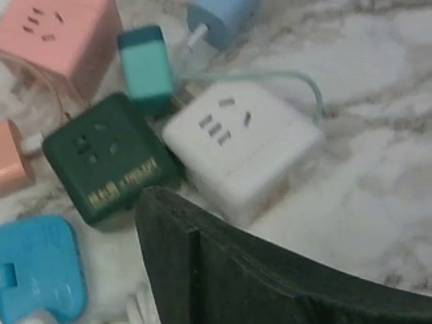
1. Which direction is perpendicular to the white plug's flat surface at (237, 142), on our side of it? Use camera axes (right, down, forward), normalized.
[-0.05, -0.30, -0.95]
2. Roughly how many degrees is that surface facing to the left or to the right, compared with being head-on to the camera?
1° left
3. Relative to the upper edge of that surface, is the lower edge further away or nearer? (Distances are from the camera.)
Nearer
